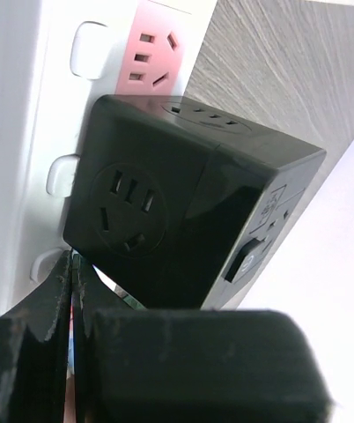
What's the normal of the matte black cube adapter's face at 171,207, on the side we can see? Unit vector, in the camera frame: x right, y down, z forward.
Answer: [-0.50, 0.19, -0.85]
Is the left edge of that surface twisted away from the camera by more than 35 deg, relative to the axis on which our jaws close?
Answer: yep
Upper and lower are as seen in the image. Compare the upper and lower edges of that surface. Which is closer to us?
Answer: upper
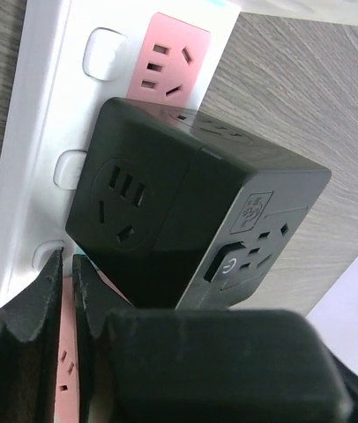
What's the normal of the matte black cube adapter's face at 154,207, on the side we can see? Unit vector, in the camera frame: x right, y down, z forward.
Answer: [-0.57, 0.09, -0.82]
